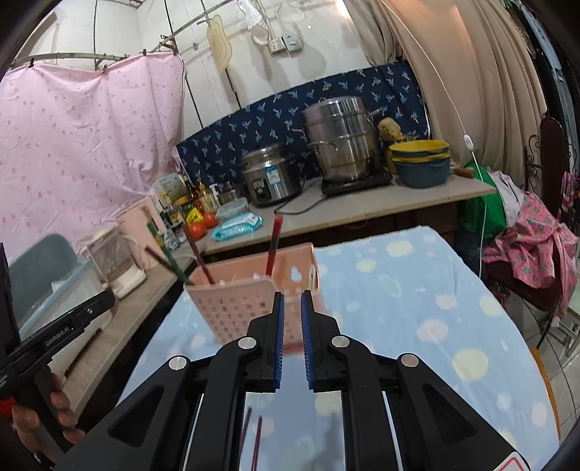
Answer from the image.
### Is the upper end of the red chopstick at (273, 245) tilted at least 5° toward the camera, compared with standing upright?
yes

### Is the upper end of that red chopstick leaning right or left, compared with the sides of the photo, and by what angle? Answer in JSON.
{"direction": "right", "degrees": 11}

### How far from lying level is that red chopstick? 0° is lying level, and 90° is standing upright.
61°

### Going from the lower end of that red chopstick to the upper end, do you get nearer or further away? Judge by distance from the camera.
nearer

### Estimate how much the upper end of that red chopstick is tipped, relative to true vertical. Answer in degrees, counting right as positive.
25

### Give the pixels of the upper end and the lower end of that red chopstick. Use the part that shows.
(279, 215) and (268, 276)

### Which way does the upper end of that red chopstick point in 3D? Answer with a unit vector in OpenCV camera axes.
(0.19, -0.82, -0.53)

